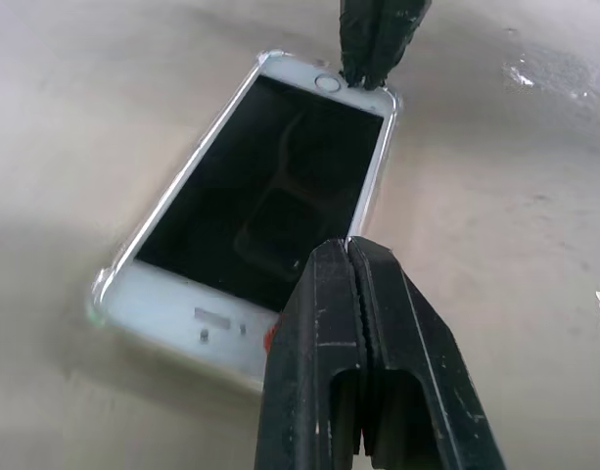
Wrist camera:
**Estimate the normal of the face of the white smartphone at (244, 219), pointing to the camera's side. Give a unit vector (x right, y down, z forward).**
[0.10, -0.54, -0.84]

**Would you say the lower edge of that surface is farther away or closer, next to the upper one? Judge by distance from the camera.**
closer

